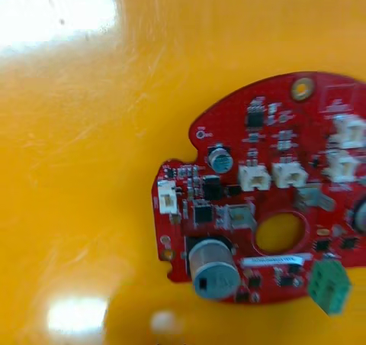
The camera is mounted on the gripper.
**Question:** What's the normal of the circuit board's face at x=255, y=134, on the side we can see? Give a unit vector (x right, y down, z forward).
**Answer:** (0.07, 0.36, -0.93)

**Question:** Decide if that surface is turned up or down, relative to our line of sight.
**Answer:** Down.

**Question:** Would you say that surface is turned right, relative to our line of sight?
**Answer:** Yes.

